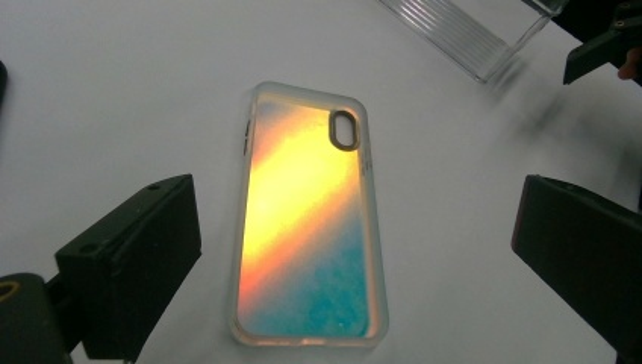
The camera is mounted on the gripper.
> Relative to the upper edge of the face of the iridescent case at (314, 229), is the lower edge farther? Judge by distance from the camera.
No
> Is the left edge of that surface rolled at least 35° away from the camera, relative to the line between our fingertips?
No
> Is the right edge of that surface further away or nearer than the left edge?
Further away
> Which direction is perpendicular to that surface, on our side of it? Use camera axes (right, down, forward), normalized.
[0.30, -0.48, -0.83]
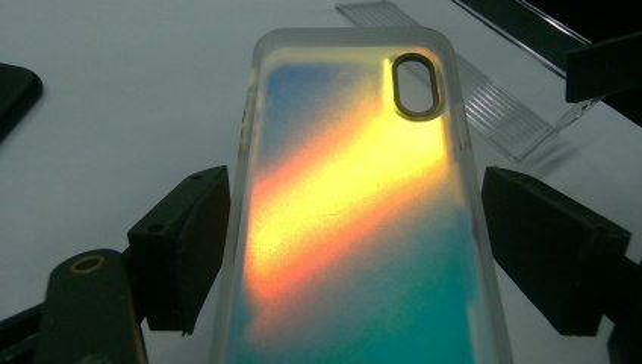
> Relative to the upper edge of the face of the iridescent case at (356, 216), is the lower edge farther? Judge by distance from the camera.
No
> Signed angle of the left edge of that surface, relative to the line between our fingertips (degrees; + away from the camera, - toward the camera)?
4
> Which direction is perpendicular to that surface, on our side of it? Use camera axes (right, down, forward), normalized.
[-0.08, -0.37, -0.92]
